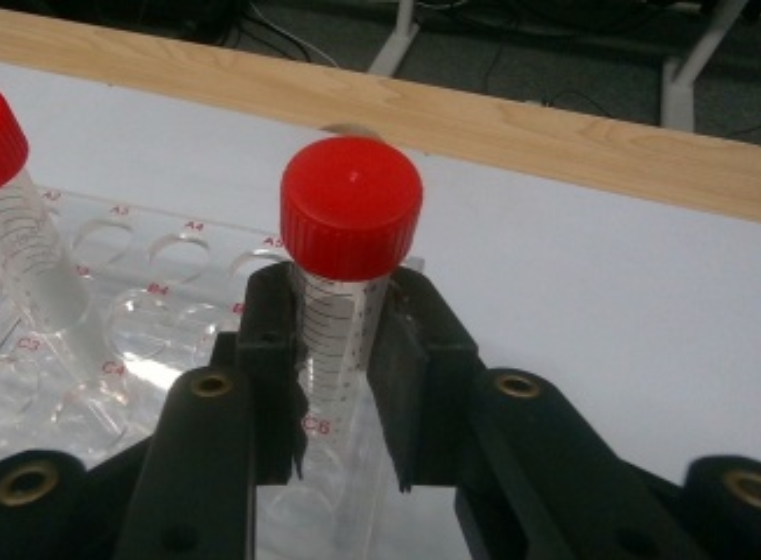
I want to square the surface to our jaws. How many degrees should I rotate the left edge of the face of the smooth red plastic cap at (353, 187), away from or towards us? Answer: turn it away from us by 1 deg
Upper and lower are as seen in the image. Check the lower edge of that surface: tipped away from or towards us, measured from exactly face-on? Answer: towards
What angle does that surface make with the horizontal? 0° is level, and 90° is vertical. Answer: 6 deg
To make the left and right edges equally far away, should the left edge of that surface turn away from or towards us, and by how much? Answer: turn it away from us by 11 deg
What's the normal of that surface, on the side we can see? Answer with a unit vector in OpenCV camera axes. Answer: (0.19, -0.53, -0.82)
